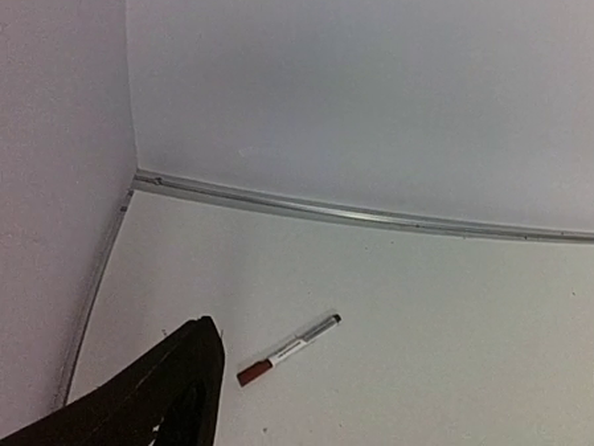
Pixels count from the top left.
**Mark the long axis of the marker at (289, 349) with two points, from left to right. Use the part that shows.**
(238, 381) and (339, 315)

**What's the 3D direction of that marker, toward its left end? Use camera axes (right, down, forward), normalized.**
[-0.78, 0.39, -0.49]

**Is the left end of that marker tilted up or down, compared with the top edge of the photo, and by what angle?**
33 deg down

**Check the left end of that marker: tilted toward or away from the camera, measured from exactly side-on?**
toward

